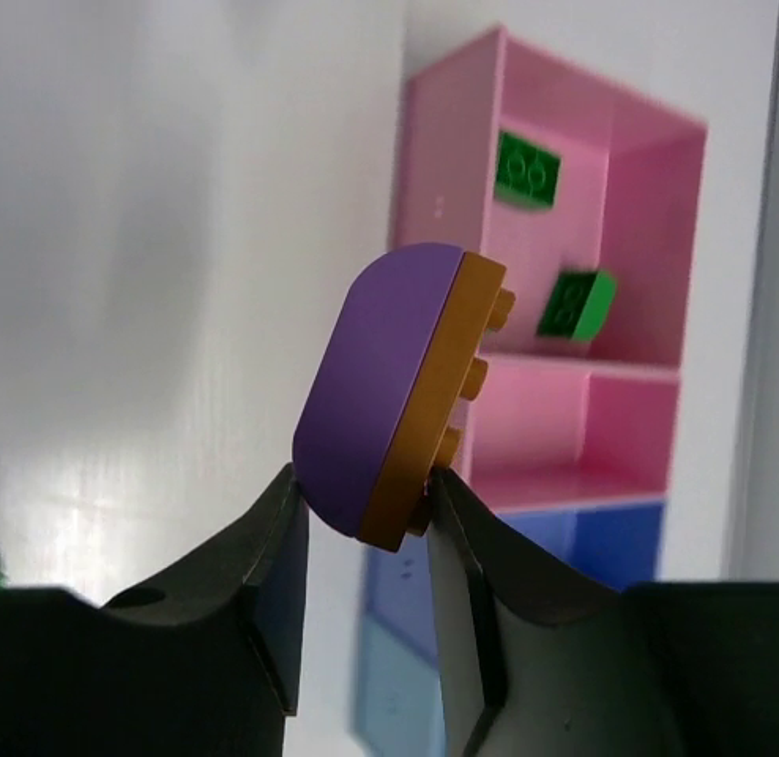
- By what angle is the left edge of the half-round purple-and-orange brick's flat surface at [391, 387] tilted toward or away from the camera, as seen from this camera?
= toward by 3 deg
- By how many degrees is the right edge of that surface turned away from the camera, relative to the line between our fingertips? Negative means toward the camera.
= 1
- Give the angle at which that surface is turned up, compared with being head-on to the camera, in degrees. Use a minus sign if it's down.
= -2
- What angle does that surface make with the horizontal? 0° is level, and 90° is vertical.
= 31 deg
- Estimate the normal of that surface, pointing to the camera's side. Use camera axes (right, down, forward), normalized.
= [0.04, 0.02, -1.00]
